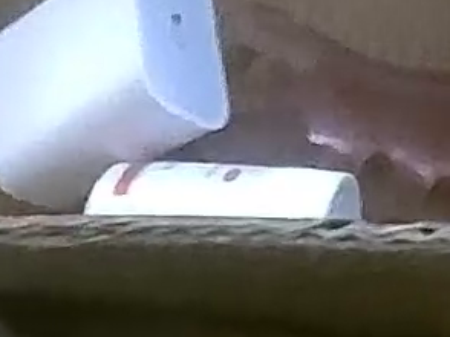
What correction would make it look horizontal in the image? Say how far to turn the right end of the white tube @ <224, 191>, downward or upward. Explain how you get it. Ends: right <363, 197>; left <85, 192>
Result: turn it 1° upward
